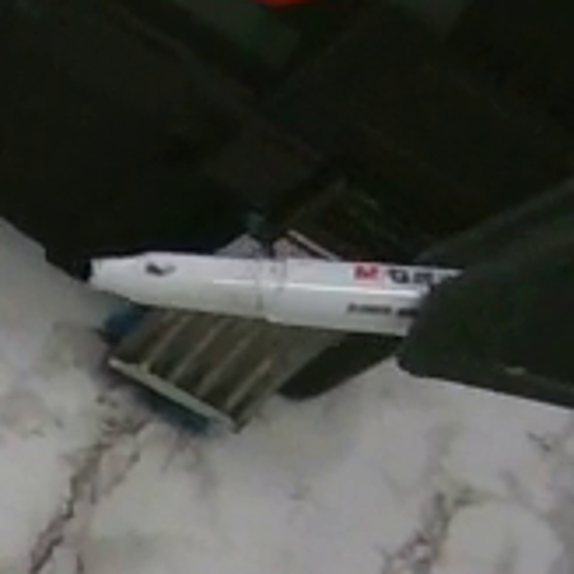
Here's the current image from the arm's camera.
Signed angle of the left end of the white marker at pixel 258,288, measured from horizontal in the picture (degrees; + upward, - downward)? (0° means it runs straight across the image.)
6

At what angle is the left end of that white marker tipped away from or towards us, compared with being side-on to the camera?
7° towards

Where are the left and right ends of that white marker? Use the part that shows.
90,272 and 442,306

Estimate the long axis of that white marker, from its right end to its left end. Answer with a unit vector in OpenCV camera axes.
x=-0.97, y=-0.18, z=-0.14

